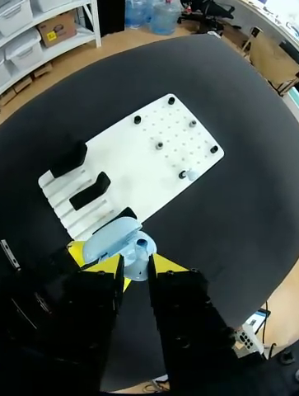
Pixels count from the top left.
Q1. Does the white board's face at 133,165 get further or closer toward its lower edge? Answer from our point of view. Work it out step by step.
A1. Normal (right, down, forward): x=0.12, y=-0.11, z=-0.99
Result: Closer.

